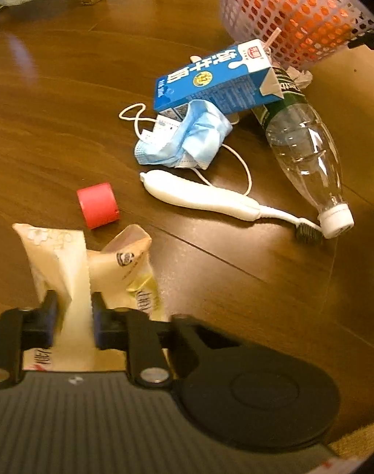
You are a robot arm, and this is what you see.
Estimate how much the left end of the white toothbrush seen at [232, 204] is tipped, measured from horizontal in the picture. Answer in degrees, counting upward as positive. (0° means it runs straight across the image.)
15
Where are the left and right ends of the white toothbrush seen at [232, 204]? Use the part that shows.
[138, 181] and [323, 231]
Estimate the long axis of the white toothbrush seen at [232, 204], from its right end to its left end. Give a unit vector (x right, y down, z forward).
x=-0.97, y=-0.24, z=-0.07
